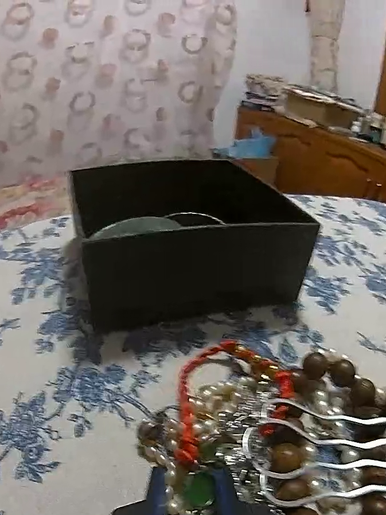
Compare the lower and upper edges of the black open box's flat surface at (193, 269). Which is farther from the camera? lower
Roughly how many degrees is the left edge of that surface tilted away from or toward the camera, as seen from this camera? 23 deg toward
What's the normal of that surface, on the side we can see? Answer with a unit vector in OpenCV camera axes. (0.33, 0.51, -0.80)
